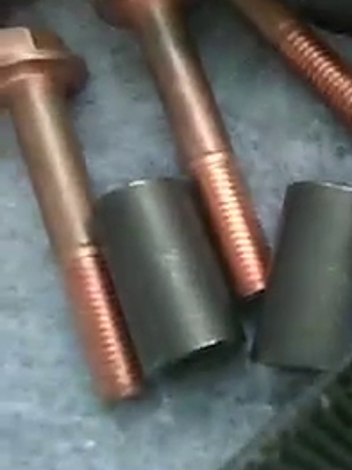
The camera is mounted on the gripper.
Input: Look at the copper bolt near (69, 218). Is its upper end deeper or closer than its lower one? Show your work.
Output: Ends: upper (22, 27); lower (116, 401)
Axis, lower to upper (right, down, forward): [-0.24, -0.93, 0.28]
Result: deeper
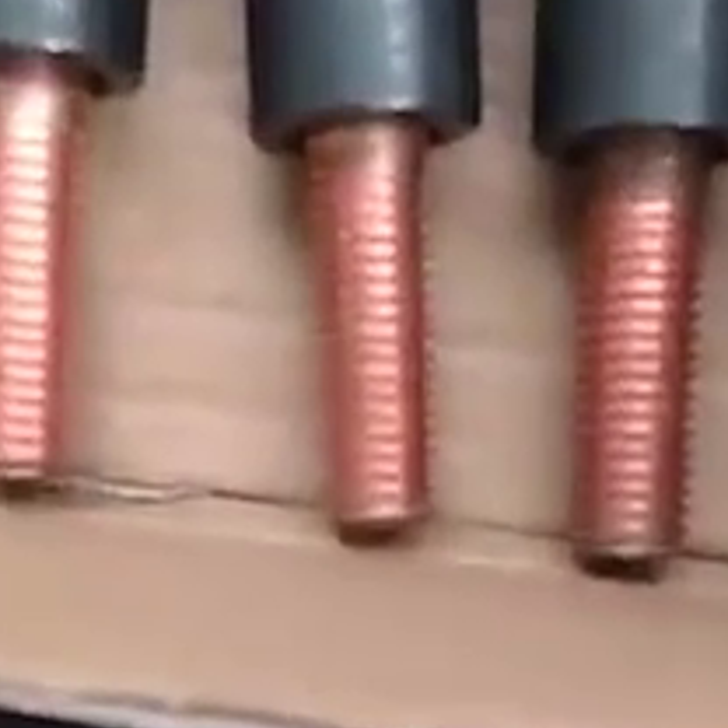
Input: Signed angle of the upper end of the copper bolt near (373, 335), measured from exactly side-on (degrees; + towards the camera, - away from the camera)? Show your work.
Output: Ends: upper (363, 120); lower (383, 539)
Axis, lower to upper (right, down, forward): [-0.05, -1.00, -0.02]
Result: 0
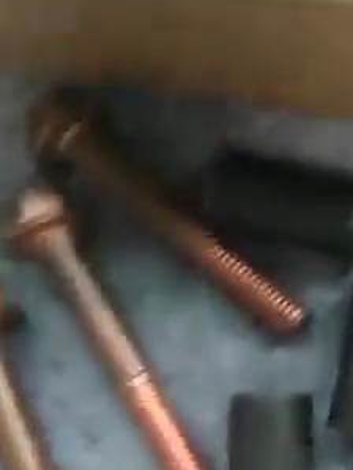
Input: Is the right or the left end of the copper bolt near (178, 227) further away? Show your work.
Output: Ends: right (298, 331); left (37, 104)
Axis, left to right (right, down, forward): [0.68, 0.64, -0.37]
Result: the left end
